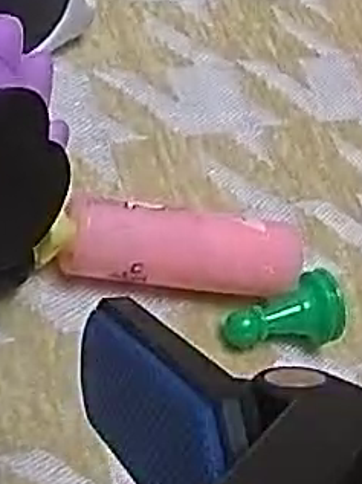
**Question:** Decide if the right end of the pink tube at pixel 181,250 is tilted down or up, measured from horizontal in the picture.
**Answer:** Down

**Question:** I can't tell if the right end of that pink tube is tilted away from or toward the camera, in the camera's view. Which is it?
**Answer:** Away

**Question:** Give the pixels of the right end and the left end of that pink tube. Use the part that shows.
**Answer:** 302,268 and 59,232

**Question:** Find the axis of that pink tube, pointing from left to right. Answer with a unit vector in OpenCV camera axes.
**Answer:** x=0.88, y=0.14, z=0.44

